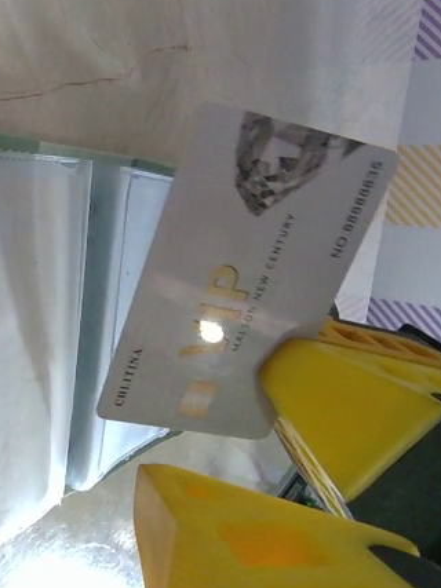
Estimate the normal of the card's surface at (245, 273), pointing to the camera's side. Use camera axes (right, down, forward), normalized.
(0.39, 0.39, -0.83)

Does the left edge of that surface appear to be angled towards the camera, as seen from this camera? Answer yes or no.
yes

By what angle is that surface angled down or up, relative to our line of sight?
down by 24°

